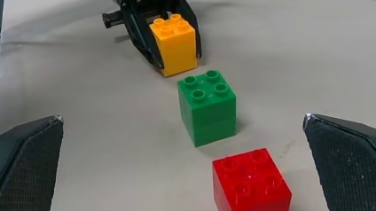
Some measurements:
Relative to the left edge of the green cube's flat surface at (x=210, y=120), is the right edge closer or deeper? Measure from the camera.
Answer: Deeper.
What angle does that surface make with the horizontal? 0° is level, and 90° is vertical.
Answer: 90 degrees.
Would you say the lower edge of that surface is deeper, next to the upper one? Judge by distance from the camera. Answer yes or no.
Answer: Yes.
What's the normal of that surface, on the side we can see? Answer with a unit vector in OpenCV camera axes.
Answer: [0.31, 0.63, -0.71]
